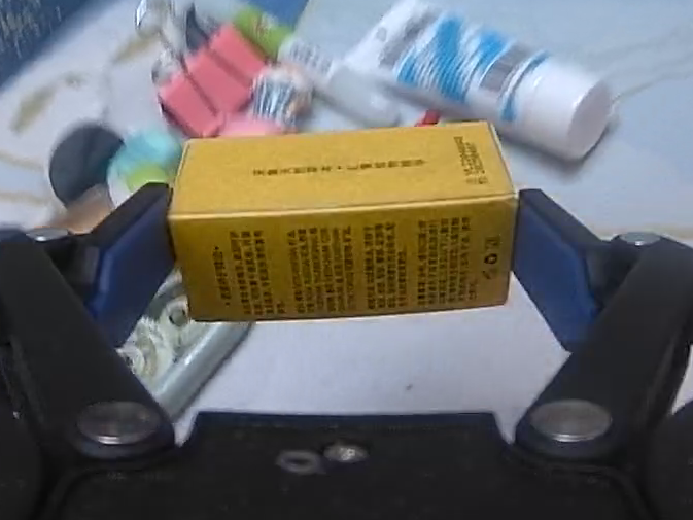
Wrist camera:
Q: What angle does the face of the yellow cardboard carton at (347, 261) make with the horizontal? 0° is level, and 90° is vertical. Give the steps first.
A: Normal (right, down, forward): (0.03, 0.57, -0.82)
Up: (-0.25, -0.44, -0.86)
Result: 63 deg.
